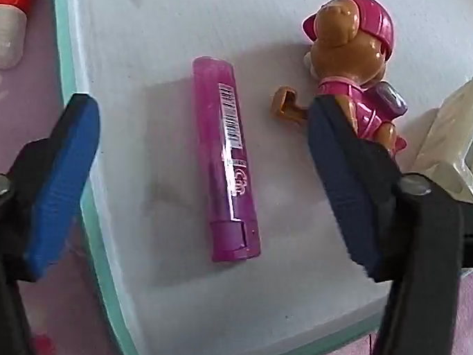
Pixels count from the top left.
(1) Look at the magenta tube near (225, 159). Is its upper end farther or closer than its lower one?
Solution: farther
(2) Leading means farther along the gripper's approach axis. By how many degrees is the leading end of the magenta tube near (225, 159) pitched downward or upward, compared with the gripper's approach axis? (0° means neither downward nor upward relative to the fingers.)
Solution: 38 deg up
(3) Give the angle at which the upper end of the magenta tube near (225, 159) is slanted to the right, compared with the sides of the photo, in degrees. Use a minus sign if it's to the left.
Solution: -8
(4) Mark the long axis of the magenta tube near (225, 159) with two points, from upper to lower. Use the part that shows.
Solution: (211, 56) and (238, 262)
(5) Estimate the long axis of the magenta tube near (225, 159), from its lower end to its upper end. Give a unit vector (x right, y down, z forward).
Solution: x=-0.14, y=-0.97, z=0.20
